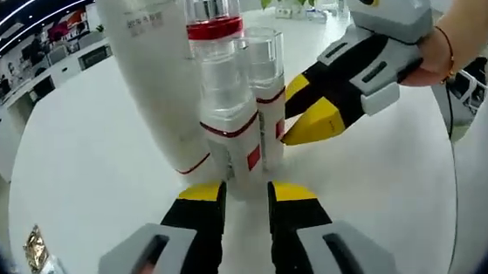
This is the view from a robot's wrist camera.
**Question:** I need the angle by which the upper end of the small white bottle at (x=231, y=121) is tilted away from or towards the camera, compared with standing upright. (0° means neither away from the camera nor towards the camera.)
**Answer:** 9° away

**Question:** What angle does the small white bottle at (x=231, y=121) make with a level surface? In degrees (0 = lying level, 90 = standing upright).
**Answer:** 80°

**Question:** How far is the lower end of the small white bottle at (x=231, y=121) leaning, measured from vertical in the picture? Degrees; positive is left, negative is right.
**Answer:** -13

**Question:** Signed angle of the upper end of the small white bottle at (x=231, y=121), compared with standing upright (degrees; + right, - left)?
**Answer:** -2

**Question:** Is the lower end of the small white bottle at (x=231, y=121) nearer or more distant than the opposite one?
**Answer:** More distant

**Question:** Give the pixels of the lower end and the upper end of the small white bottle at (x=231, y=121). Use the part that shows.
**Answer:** (x=249, y=196) and (x=215, y=45)

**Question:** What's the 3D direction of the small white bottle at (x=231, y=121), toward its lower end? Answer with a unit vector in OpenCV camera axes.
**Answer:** [0.16, 0.80, 0.57]

